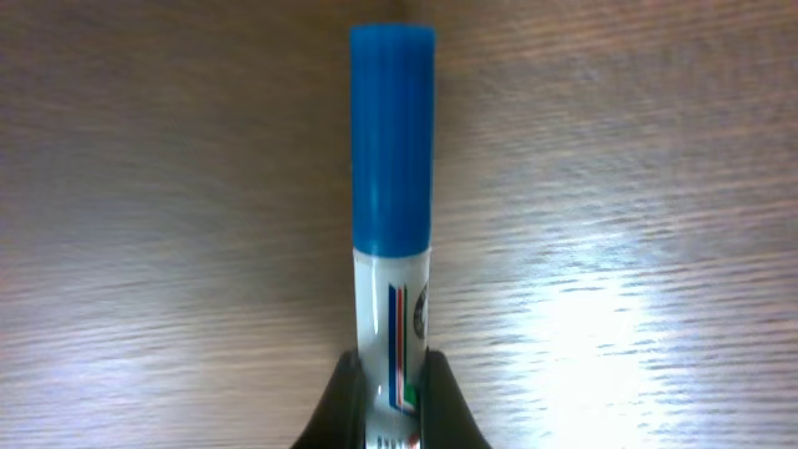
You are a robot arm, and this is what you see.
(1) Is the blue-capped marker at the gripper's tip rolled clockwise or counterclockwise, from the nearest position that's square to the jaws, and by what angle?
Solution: 0 degrees
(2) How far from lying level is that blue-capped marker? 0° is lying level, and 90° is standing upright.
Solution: 9 degrees
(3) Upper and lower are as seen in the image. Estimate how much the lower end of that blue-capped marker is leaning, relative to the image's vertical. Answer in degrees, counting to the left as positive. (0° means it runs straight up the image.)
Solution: 1
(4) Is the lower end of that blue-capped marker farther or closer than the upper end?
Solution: farther
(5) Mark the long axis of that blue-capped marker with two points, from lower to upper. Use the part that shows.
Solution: (389,447) and (393,24)
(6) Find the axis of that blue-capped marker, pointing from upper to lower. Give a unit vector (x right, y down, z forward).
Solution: (-0.01, 0.98, 0.21)
